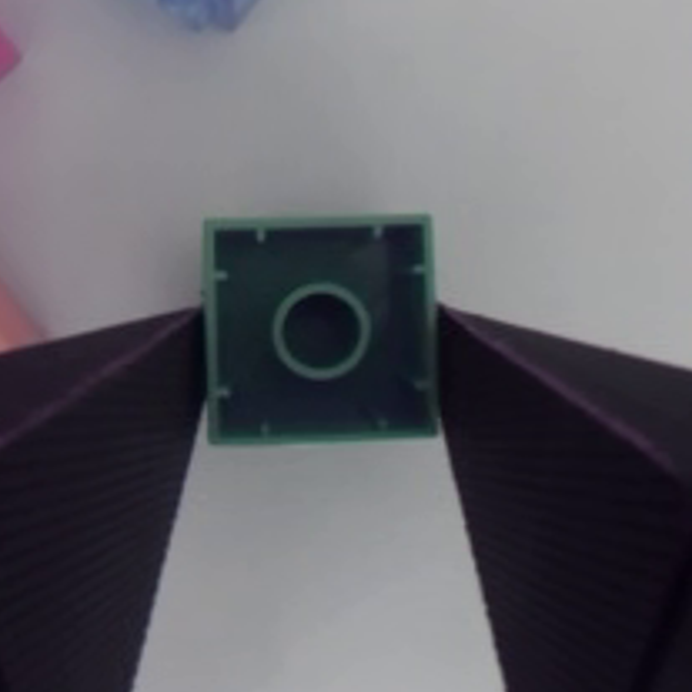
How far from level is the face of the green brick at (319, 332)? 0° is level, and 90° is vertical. 4°.
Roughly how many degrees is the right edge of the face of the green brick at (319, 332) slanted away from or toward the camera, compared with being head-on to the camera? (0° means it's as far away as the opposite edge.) 1° away from the camera.
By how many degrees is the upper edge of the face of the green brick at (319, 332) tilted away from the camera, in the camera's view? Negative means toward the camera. -7
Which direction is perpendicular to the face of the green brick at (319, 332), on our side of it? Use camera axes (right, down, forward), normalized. (0.05, 0.14, -0.99)
